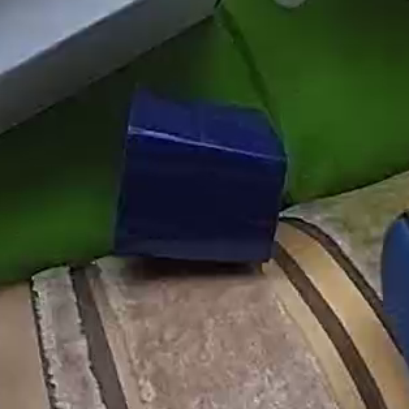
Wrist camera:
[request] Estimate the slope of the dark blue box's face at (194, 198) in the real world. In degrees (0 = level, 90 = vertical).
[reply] 39 degrees
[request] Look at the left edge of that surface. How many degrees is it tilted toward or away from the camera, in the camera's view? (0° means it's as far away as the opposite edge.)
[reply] 5 degrees toward the camera
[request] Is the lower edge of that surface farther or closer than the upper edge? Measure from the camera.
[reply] farther
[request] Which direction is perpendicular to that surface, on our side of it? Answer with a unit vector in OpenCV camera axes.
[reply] (0.09, 0.46, -0.89)
